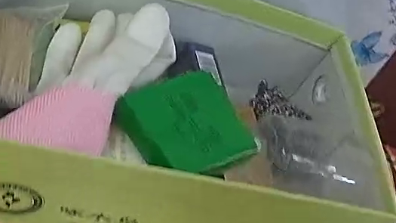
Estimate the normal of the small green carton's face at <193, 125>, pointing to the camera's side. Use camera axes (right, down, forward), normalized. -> x=0.37, y=-0.56, z=-0.74
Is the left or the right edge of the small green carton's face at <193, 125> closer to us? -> Left.
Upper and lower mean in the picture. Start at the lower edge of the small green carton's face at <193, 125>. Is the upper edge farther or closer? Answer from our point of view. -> Farther.
